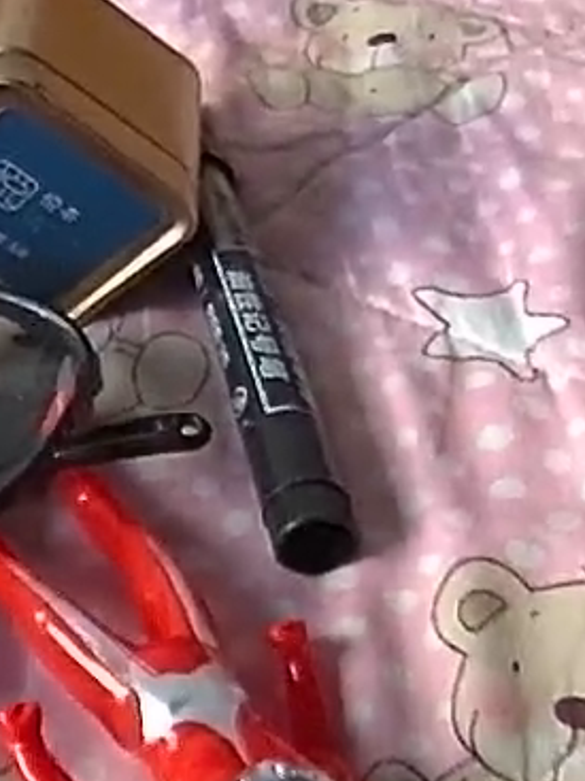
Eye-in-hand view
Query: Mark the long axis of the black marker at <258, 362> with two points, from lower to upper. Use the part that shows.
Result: <317, 575> and <188, 154>
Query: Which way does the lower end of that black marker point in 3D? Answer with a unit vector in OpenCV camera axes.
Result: x=0.19, y=0.67, z=-0.72
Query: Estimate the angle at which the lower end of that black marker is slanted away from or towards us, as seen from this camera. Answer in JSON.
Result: {"direction": "towards", "degrees": 49}
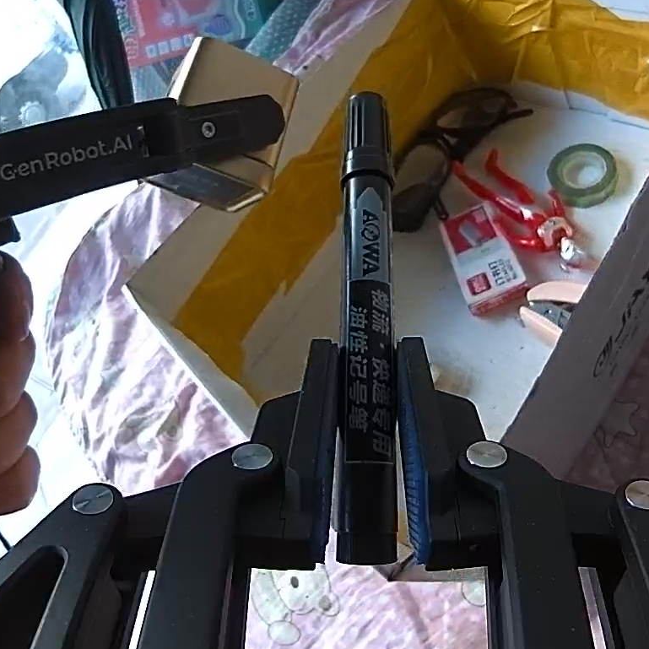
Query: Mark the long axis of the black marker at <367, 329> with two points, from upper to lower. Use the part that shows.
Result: <367, 93> and <367, 564>
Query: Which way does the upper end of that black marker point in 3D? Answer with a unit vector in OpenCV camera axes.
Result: x=0.04, y=-0.92, z=0.40
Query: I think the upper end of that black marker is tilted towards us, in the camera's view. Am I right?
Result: no
